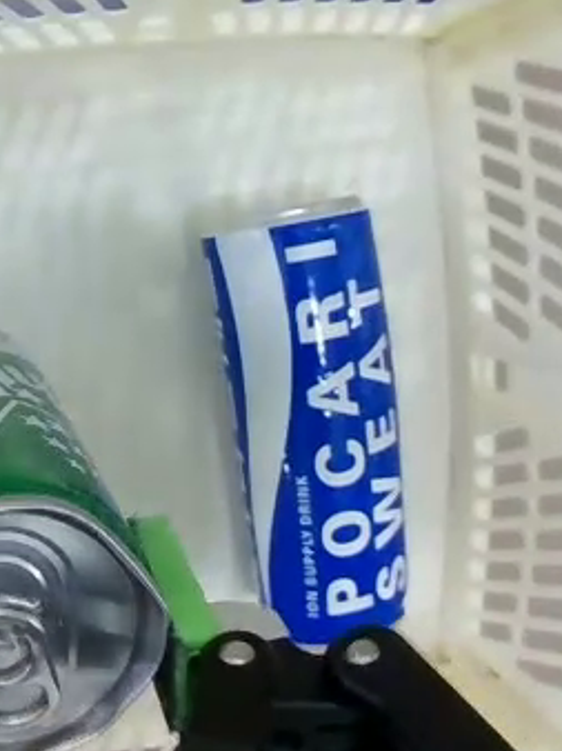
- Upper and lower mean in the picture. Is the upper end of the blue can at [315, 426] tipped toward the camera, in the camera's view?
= Yep.
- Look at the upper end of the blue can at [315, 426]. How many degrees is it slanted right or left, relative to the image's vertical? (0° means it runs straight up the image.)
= Left by 7°.
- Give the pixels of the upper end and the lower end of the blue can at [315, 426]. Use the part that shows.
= [282, 211] and [332, 642]
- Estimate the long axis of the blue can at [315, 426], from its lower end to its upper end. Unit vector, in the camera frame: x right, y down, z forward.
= x=-0.14, y=-0.98, z=-0.17
